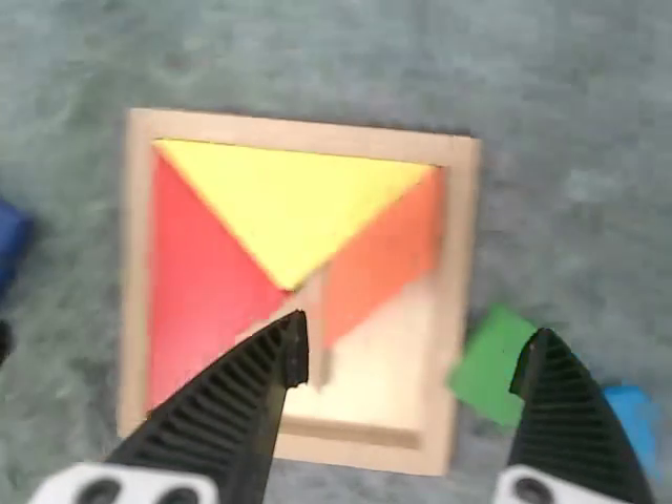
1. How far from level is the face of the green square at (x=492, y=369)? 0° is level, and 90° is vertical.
3°
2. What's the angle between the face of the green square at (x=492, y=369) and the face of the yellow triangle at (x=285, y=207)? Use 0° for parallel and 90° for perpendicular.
2°
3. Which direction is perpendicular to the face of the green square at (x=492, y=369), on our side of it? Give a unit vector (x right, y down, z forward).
x=-0.06, y=0.01, z=-1.00
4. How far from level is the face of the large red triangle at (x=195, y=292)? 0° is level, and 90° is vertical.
1°
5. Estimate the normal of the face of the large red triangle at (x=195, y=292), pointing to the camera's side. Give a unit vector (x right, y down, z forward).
x=-0.07, y=0.07, z=-1.00
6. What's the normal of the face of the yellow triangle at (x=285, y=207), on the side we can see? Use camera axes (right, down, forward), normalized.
x=-0.06, y=0.05, z=-1.00
